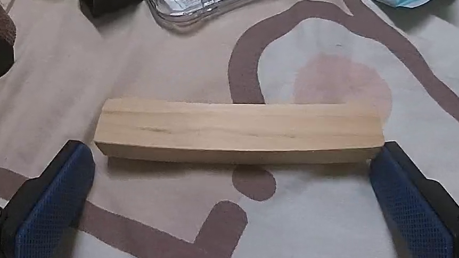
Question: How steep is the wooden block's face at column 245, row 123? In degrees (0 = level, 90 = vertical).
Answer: 3 deg.

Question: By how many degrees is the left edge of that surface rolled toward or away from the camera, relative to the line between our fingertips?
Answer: 0 deg.

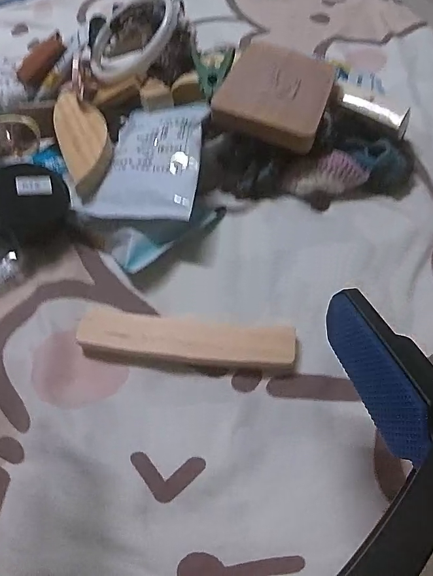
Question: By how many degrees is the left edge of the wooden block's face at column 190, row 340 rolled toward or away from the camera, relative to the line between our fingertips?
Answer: 9 deg away.

